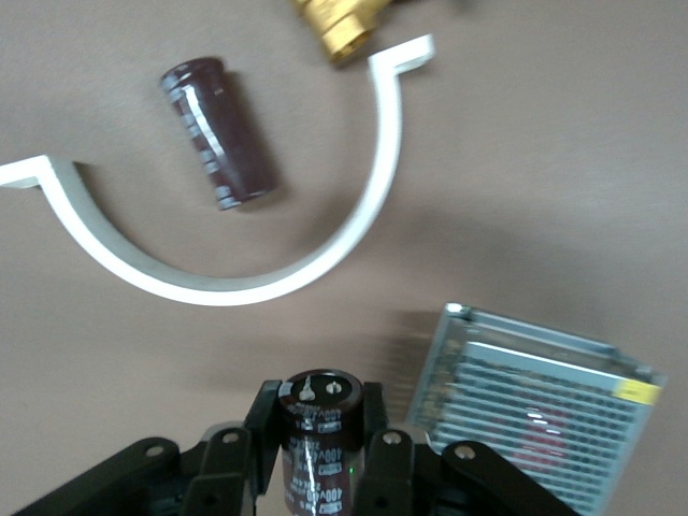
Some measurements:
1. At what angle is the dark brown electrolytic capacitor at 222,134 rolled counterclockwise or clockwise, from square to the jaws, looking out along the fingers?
22 deg CCW.
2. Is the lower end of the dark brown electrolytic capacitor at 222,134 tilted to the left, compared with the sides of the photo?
No.
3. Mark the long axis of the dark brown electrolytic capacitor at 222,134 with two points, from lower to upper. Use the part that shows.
252,198 and 189,61
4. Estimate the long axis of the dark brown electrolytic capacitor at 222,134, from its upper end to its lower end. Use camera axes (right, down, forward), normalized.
(0.39, 0.90, 0.17)
